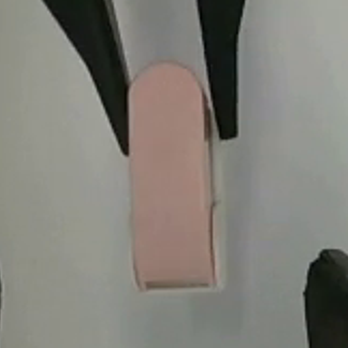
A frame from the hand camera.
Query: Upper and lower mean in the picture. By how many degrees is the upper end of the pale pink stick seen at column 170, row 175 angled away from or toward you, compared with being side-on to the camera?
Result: 5° away from me
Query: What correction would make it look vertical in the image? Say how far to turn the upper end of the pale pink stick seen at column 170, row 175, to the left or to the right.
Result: Turn it 3° to the right
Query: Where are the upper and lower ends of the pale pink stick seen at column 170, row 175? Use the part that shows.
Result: column 163, row 63 and column 177, row 288
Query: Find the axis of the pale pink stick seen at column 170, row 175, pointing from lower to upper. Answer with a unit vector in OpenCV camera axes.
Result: [-0.06, -0.99, 0.09]
